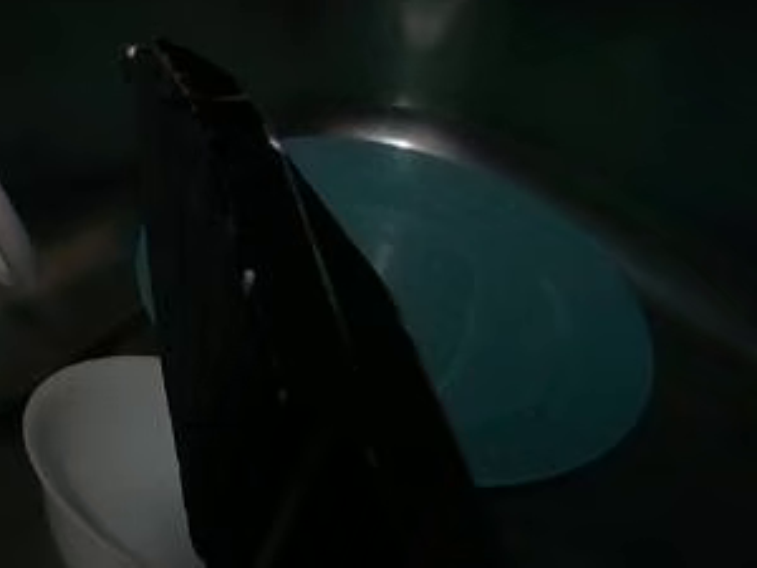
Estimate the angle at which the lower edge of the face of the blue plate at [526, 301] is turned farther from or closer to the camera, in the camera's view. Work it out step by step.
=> Normal (right, down, forward): x=-0.04, y=-0.65, z=-0.76
Result: closer by 40°
